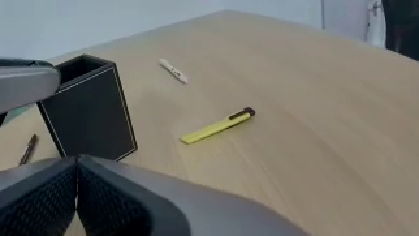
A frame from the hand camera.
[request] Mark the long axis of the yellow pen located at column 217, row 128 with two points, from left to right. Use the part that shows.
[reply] column 181, row 142 and column 254, row 110
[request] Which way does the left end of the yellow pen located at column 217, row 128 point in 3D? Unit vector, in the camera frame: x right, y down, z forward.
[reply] x=-0.86, y=0.37, z=-0.35
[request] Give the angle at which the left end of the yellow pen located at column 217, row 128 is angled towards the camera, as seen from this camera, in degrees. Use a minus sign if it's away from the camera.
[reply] 22
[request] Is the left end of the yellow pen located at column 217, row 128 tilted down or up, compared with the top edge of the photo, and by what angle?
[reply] 24° down
